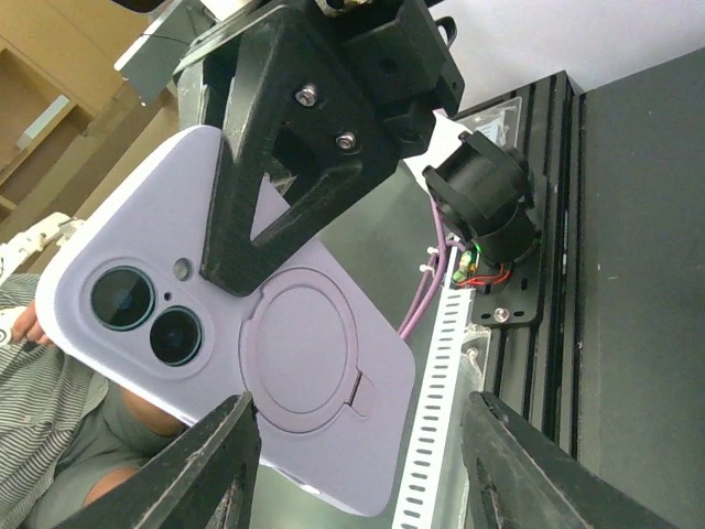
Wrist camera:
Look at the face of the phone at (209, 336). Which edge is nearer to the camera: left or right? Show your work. Normal (right, down, forward): x=0.75, y=-0.09, z=-0.65
Result: the left edge
